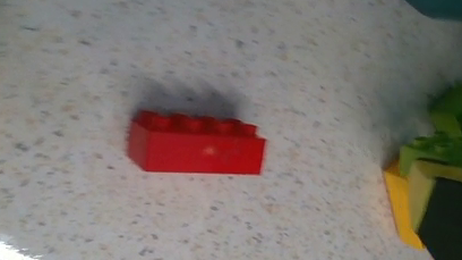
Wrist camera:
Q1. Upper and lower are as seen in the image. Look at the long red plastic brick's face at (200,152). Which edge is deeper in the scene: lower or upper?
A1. The lower edge.

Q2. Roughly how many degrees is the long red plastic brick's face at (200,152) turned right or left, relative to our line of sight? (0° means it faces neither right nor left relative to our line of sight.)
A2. 24 degrees right.

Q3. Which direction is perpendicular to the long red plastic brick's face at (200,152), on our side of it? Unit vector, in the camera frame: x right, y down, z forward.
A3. [0.46, 0.21, -0.87]

